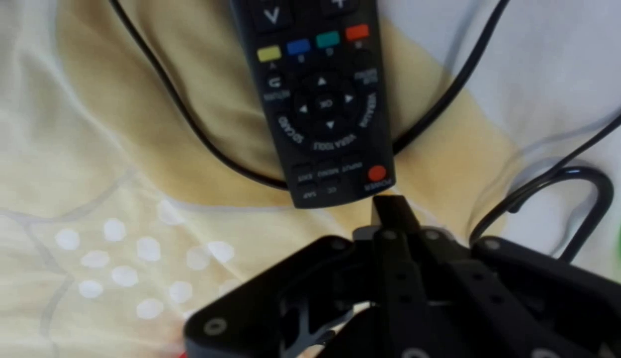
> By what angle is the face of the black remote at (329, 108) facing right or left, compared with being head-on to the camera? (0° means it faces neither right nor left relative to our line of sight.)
8° right.
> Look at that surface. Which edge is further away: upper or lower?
Lower.
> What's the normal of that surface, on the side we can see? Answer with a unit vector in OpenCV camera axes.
[0.09, 0.54, -0.84]
